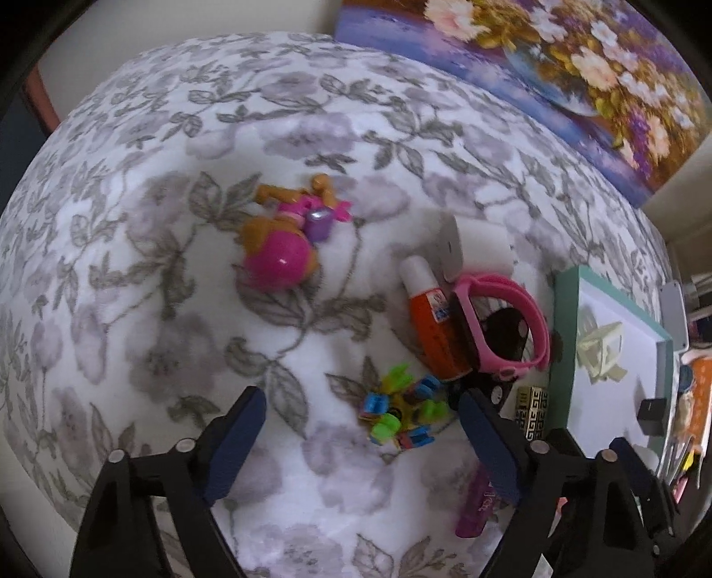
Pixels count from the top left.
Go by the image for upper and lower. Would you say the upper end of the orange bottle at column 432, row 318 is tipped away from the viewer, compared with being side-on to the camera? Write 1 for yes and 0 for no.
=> 1
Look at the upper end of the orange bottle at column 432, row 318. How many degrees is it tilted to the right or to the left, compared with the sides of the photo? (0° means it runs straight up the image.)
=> left by 17 deg
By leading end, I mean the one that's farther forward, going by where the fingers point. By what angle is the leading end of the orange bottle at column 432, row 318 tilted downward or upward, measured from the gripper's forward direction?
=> up by 60 deg
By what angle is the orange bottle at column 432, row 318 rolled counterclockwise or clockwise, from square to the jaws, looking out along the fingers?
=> CCW by 16 deg
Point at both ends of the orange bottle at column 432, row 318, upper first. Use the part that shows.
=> column 412, row 256 and column 450, row 380
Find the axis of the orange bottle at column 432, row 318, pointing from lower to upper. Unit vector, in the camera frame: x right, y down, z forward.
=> x=-0.24, y=-0.92, z=0.32
